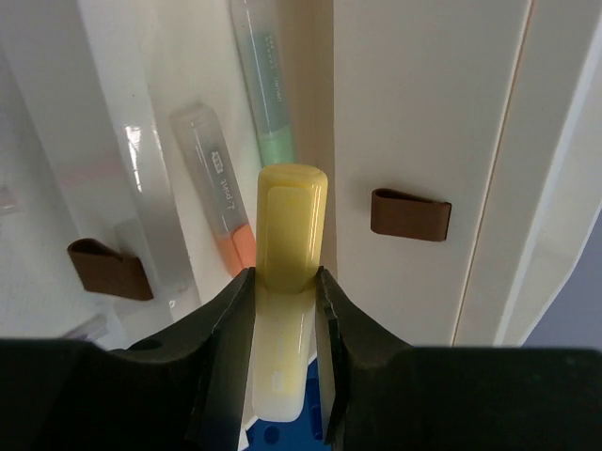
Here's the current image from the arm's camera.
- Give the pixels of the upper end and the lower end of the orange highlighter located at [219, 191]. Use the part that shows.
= [191, 106] and [246, 271]
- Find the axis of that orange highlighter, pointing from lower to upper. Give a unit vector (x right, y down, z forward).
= (-0.17, -0.82, -0.54)
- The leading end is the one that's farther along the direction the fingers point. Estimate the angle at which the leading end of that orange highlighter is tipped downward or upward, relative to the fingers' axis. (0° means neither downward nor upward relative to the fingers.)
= 73 degrees up
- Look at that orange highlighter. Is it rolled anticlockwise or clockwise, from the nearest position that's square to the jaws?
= Anticlockwise
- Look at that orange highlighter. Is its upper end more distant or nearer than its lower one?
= Nearer
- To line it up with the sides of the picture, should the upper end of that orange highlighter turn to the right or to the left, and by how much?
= Turn it 18 degrees right
